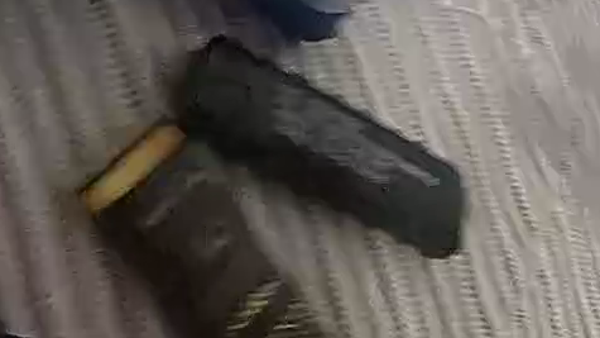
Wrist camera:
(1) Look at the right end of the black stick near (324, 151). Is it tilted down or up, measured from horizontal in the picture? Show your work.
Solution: Ends: right (467, 236); left (175, 71)
Result: down
